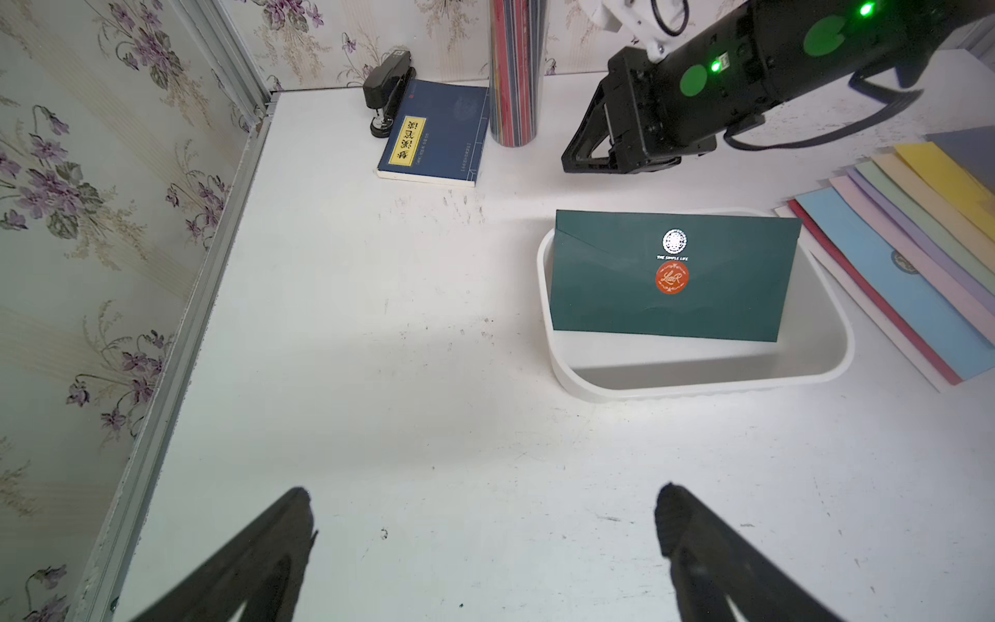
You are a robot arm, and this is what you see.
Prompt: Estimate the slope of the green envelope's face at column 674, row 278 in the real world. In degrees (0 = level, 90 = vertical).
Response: 42 deg.

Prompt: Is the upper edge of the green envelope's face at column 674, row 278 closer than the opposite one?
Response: Yes.

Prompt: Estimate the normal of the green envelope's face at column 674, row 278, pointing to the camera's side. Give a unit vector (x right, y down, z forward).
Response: x=-0.05, y=0.26, z=-0.97

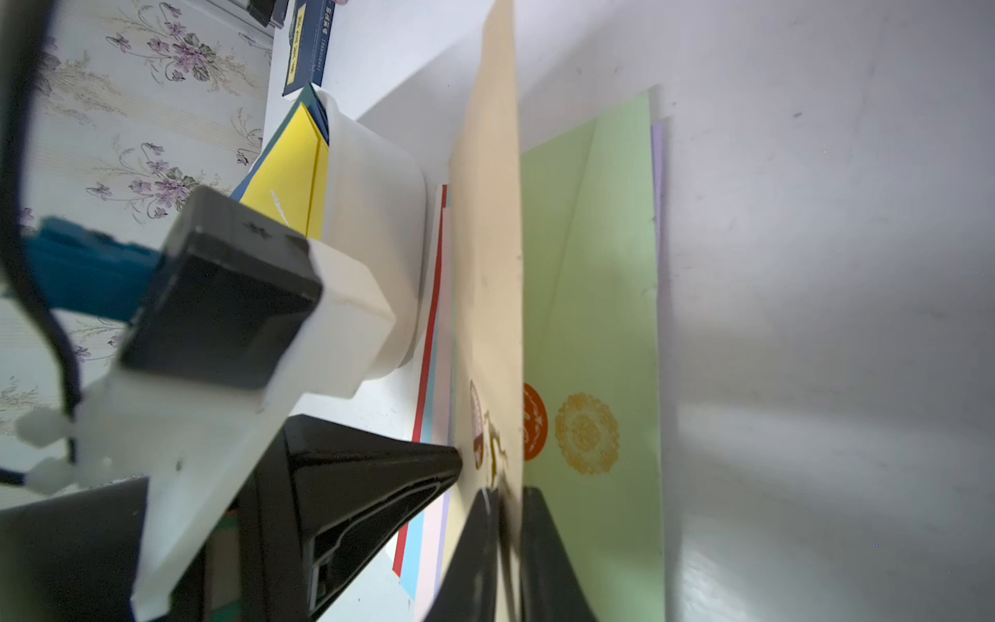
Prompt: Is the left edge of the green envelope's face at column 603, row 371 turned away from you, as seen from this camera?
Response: Yes.

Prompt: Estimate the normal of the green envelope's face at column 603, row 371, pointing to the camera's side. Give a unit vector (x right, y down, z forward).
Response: x=-0.69, y=-0.08, z=-0.72

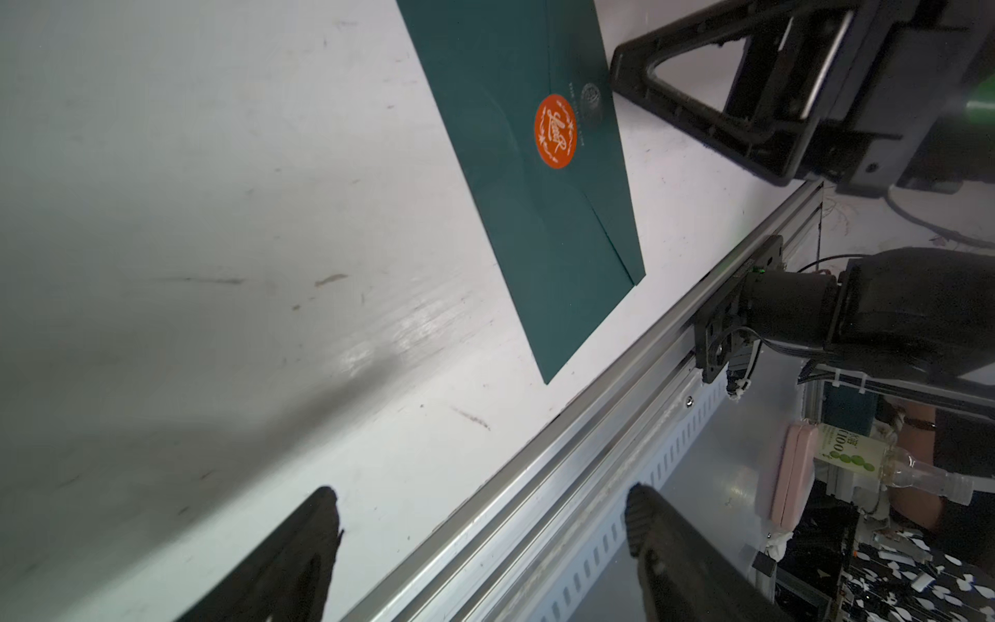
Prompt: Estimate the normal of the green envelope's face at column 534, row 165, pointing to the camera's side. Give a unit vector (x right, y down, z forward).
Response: x=0.62, y=0.16, z=-0.76

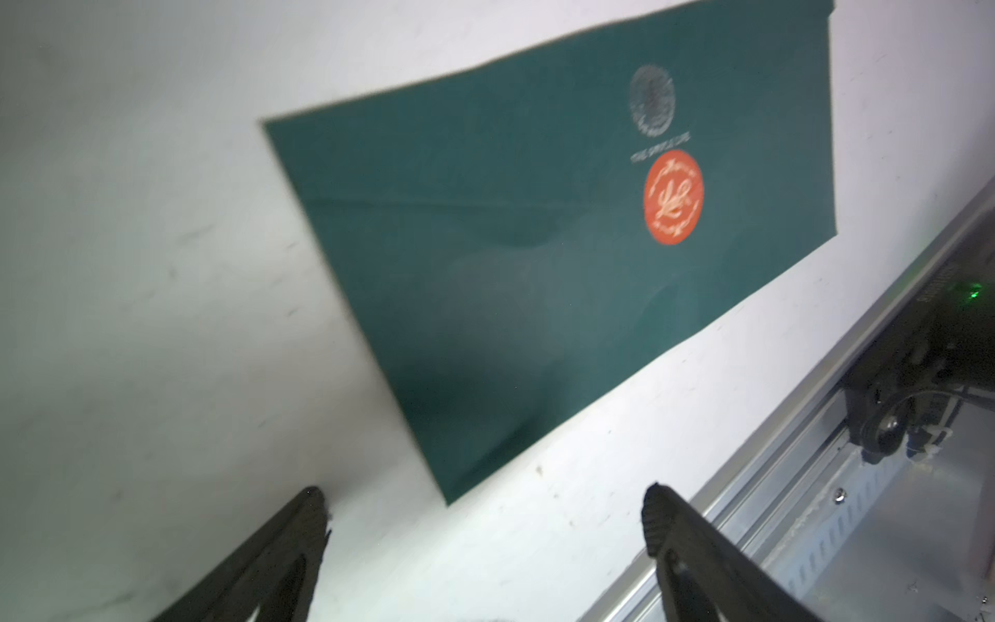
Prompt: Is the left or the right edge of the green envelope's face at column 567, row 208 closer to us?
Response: The left edge.

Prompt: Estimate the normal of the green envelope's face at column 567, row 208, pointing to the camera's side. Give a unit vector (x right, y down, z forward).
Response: x=0.41, y=0.19, z=-0.89

